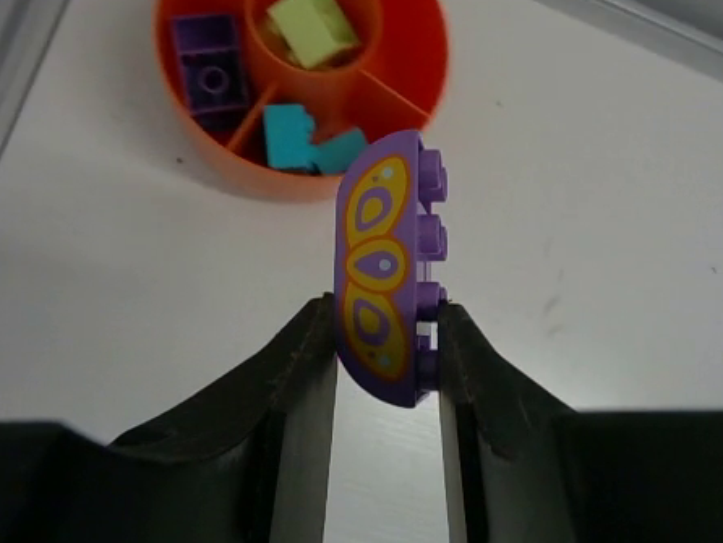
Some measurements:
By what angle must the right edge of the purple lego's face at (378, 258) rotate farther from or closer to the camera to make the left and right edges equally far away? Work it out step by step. Normal (right, down, forward): x=-0.52, y=-0.10, z=-0.85
Result: Turn it farther from the camera by 30 deg.
